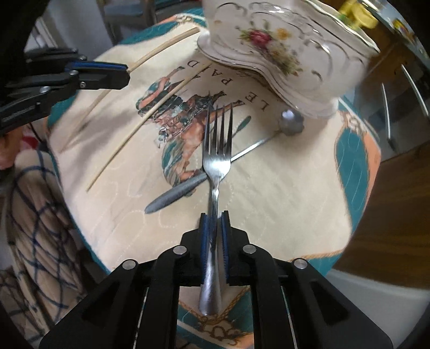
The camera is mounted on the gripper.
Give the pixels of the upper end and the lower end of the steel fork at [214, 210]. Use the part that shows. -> [217, 104] and [211, 315]
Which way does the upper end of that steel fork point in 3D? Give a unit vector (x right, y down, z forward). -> (0.03, -0.96, 0.27)
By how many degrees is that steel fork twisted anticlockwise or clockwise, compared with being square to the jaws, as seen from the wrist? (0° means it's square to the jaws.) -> 2 degrees clockwise
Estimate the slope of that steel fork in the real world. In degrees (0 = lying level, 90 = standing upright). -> 2 degrees
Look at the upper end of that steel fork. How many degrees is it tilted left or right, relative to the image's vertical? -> 2 degrees right
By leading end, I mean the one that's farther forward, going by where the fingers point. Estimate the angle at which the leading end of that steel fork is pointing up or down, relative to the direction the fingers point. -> 61 degrees up
